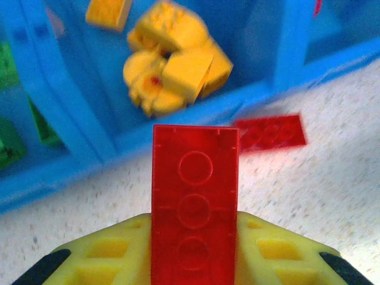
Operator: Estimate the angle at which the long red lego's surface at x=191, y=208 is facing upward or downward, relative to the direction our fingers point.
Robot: upward by 28°
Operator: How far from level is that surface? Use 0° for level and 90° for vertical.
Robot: 11°
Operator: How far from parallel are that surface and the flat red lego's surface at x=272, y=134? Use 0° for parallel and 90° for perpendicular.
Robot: 10°
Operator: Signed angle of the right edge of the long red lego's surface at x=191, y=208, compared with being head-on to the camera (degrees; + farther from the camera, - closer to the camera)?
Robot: 2
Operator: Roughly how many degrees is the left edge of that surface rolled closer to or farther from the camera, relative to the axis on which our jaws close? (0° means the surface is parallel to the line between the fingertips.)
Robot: closer to the camera by 3°
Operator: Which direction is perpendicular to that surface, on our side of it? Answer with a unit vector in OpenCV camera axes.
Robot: [0.03, -0.02, -1.00]
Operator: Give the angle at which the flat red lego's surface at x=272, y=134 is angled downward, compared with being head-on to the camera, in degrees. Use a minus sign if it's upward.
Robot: -14
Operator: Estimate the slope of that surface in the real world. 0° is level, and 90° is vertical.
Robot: 1°
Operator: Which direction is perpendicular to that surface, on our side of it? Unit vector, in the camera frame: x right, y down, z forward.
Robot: [0.05, -0.19, -0.98]
